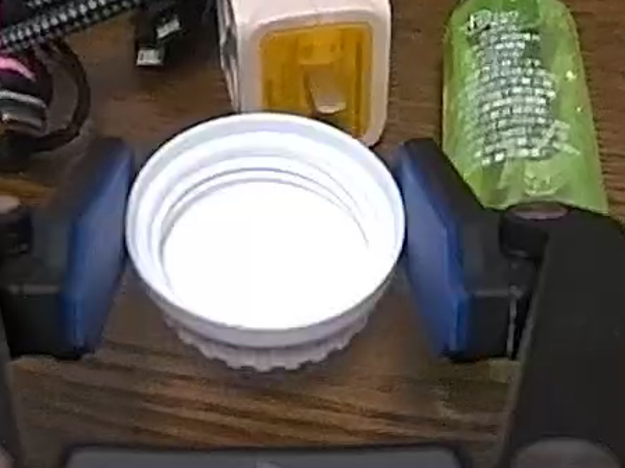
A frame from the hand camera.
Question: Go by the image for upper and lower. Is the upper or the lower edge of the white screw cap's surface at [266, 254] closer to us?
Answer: the lower edge

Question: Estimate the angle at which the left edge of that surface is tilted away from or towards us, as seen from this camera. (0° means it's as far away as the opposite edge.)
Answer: 4 degrees away from us

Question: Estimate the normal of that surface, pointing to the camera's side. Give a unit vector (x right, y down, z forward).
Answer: (-0.03, -0.52, -0.85)

